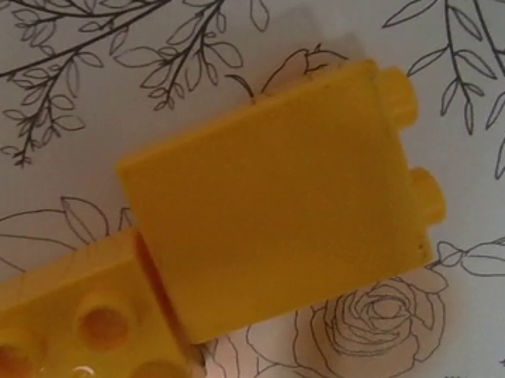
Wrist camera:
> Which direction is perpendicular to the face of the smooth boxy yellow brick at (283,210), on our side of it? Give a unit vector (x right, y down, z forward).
(0.16, 0.21, -0.97)
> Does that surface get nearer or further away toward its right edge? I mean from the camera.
Further away
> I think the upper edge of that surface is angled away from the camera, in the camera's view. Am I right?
Nope
